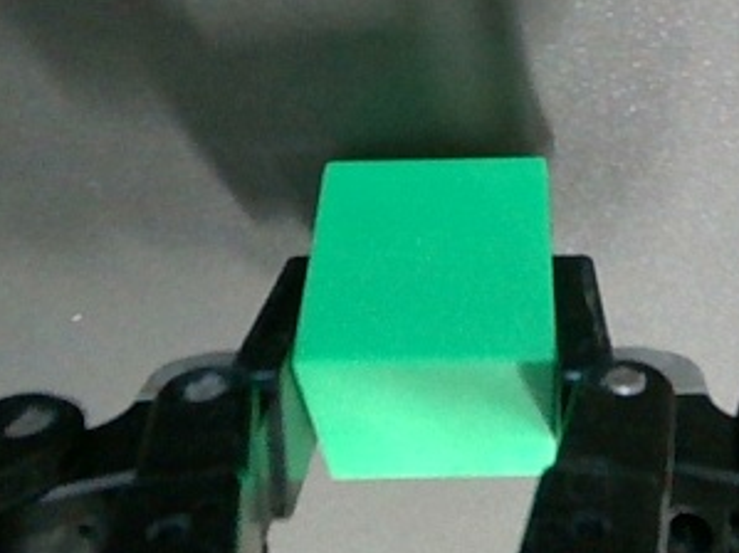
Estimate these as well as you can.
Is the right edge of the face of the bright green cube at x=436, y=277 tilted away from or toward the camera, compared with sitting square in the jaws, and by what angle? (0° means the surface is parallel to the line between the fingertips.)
Away by 1°.

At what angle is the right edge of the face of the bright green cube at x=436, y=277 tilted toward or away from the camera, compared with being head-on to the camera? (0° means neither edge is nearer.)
Toward by 3°.

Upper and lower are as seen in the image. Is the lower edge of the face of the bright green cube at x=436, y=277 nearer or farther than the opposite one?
Nearer.

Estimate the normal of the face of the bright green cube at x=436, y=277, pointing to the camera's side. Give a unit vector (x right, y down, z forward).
(-0.10, -0.54, -0.84)

